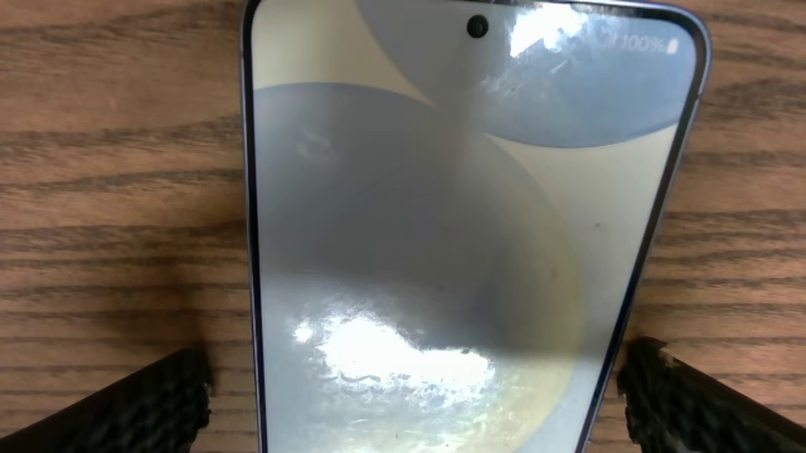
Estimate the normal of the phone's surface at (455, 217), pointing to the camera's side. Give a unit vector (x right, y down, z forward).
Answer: [-0.01, 0.35, -0.94]
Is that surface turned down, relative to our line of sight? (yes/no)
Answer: yes
